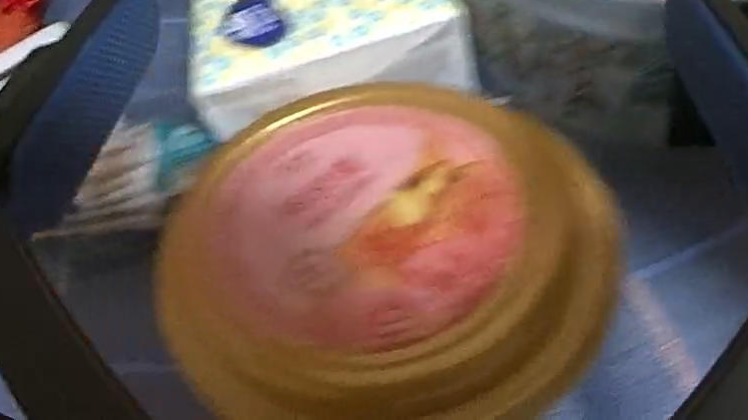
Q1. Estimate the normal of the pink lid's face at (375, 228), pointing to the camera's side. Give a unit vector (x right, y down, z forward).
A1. (-0.18, -0.53, -0.83)

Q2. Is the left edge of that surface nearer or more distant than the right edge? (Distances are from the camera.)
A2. More distant.

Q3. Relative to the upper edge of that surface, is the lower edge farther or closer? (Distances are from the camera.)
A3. Closer.

